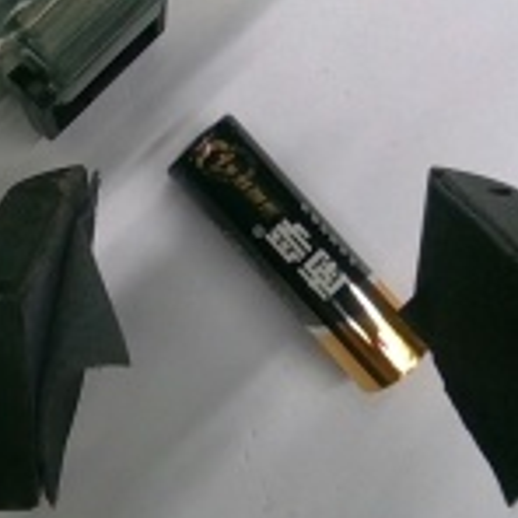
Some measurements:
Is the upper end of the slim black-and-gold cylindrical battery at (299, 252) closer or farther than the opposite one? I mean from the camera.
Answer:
closer
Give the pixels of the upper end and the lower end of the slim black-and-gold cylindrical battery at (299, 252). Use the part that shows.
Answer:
(200, 137) and (405, 374)
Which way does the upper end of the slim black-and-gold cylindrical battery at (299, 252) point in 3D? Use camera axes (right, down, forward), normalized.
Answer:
(-0.65, -0.75, -0.16)
